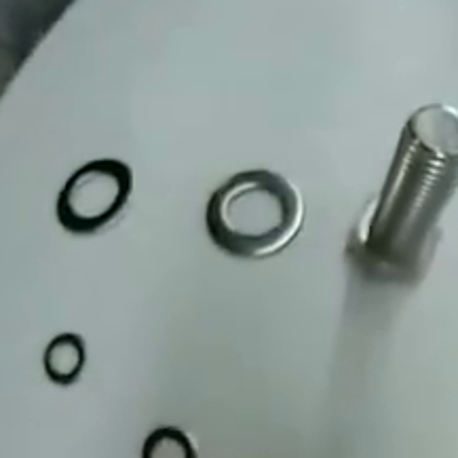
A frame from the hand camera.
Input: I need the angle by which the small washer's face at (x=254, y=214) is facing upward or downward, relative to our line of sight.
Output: 30 degrees up
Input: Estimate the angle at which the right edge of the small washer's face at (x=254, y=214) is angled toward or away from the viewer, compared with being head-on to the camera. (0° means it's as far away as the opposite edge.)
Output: 5 degrees toward
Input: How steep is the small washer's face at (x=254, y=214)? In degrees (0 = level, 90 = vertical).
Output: 1 degree
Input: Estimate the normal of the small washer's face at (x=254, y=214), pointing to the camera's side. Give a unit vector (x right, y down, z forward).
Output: x=-0.13, y=-0.47, z=-0.88
